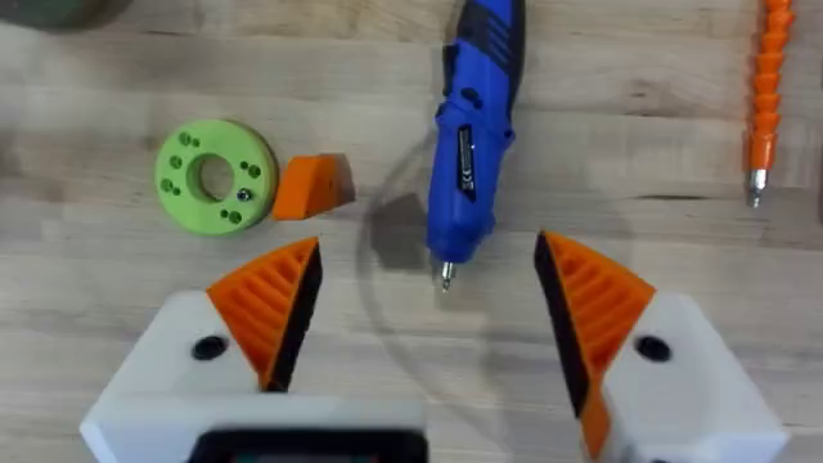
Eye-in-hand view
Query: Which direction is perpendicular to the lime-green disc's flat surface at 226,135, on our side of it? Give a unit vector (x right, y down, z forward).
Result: [-0.07, 0.13, -0.99]
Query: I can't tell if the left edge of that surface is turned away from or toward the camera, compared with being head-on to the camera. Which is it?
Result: away
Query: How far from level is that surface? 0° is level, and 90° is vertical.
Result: 0 deg
